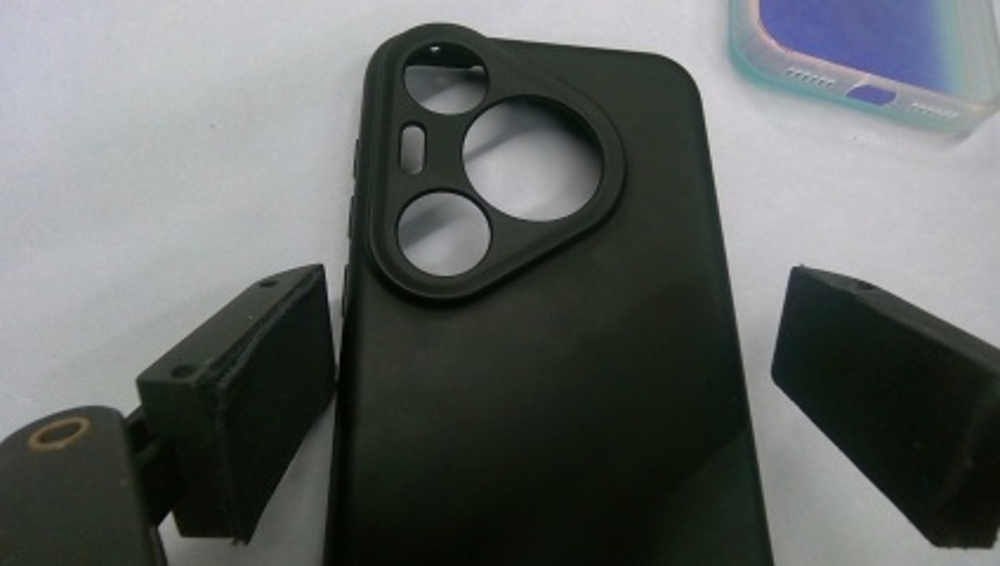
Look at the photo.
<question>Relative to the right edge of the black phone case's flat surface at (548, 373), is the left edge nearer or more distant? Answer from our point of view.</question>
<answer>Nearer</answer>
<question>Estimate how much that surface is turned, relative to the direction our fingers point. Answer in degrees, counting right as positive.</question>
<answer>5</answer>
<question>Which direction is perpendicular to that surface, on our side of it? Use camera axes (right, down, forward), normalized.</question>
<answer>[0.08, -0.24, -0.97]</answer>
